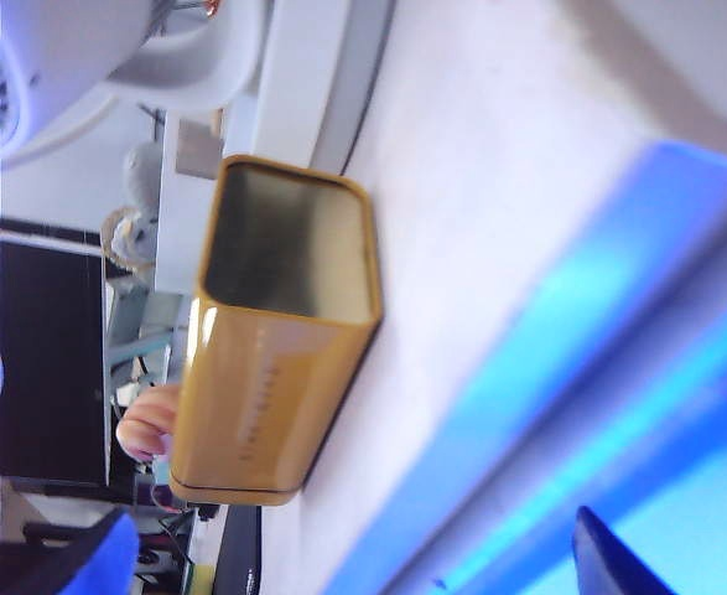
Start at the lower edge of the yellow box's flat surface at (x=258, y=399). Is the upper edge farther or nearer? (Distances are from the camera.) Nearer
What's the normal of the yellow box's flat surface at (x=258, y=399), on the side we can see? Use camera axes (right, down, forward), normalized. x=0.08, y=0.72, z=-0.69
